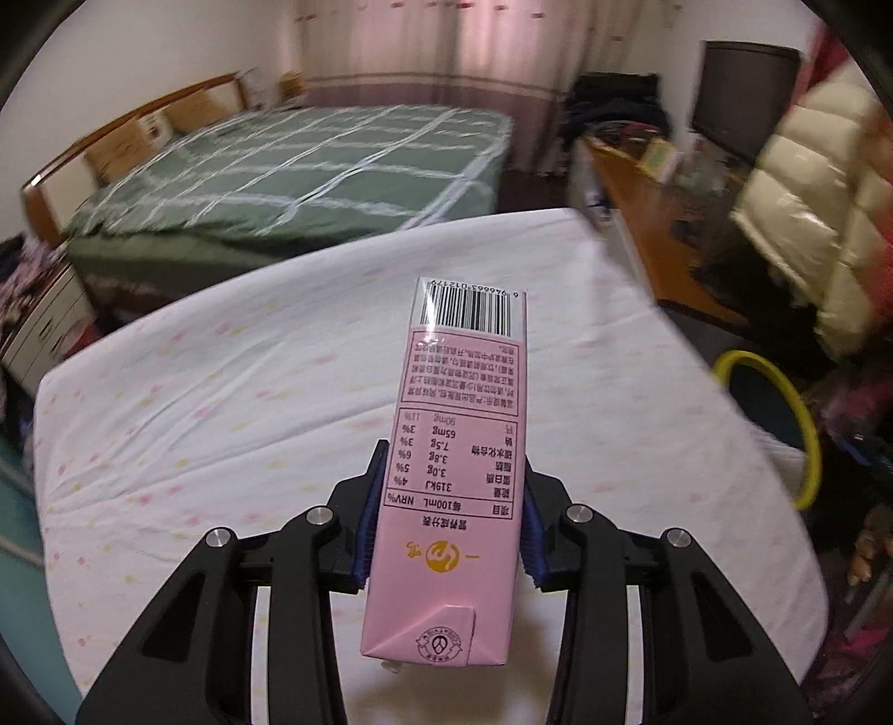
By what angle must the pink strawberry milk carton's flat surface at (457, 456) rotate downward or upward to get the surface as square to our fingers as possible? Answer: turn it 43 degrees down
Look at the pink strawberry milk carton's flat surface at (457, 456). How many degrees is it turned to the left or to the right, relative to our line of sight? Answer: 9 degrees right
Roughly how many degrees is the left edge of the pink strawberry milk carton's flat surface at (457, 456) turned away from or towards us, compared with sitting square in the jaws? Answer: 6 degrees towards
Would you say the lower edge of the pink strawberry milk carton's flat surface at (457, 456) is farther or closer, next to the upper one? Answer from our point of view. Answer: closer
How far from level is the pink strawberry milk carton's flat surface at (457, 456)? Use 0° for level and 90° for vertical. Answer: 9 degrees
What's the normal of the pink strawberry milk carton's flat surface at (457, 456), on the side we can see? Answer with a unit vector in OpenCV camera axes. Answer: (0.12, -0.47, -0.87)
